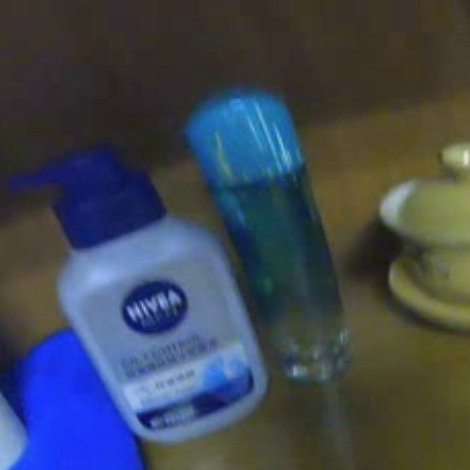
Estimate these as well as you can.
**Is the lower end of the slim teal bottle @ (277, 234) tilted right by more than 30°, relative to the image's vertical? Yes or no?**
no

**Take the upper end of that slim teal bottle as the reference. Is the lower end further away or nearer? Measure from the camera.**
further away

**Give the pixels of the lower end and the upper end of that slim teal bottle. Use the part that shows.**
(319, 382) and (225, 91)

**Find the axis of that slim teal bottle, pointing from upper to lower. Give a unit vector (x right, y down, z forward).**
x=0.25, y=0.85, z=0.47

